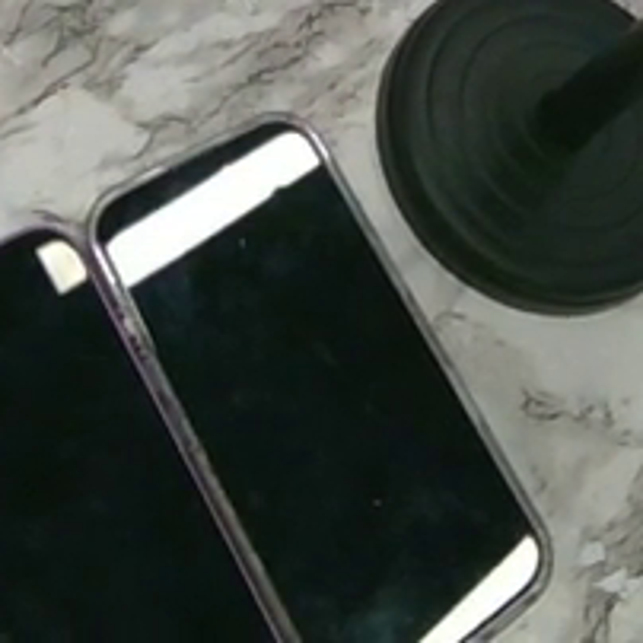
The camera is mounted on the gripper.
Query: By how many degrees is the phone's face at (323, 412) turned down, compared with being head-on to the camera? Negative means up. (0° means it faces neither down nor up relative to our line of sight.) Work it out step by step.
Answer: Normal (right, down, forward): x=0.27, y=-0.18, z=-0.94
Result: -7
